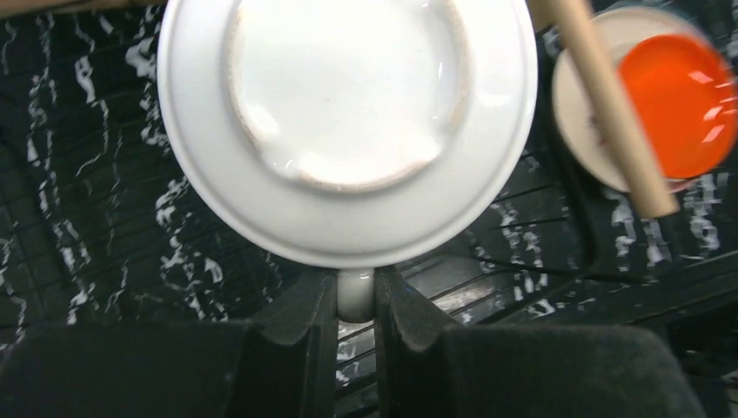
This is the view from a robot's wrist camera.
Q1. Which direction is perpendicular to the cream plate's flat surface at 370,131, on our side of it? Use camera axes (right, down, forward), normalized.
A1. (0.13, 0.25, -0.96)

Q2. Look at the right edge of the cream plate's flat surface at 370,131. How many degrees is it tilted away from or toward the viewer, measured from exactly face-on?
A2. 8° away from the viewer

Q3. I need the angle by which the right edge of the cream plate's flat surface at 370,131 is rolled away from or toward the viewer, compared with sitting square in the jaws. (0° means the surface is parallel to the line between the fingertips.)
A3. 6° away from the viewer

